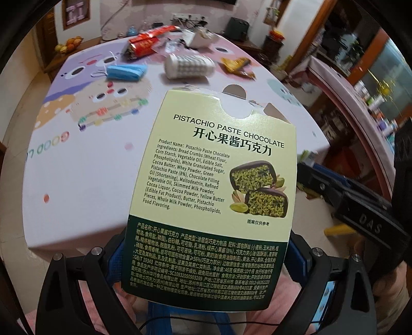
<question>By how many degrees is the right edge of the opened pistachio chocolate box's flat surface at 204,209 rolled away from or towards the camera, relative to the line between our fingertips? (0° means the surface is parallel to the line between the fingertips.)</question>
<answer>Away from the camera by 4 degrees.</answer>
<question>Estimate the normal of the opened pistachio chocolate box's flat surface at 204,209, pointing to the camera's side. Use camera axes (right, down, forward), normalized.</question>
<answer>[0.08, -0.24, -0.97]</answer>
